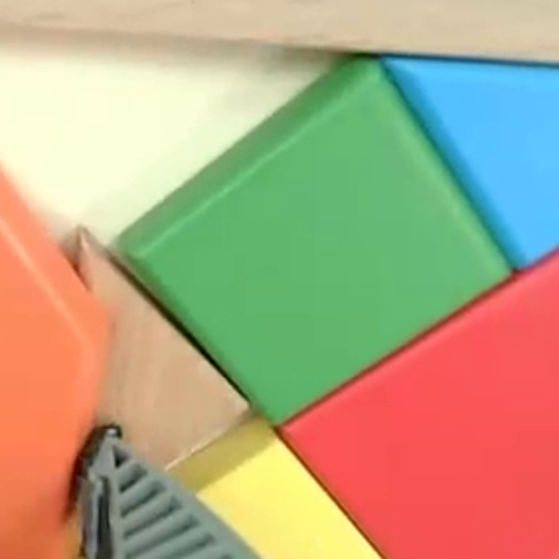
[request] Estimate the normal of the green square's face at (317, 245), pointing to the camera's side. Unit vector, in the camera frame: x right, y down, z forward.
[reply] x=0.30, y=0.37, z=-0.88
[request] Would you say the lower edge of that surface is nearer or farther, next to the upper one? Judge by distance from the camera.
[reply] farther
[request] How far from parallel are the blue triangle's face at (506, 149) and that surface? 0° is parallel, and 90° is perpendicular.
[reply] 1°
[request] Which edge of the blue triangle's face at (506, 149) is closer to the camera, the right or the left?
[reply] the left edge
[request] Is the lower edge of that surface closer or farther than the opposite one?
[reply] farther
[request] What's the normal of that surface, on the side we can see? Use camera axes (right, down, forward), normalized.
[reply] x=0.31, y=0.37, z=-0.88
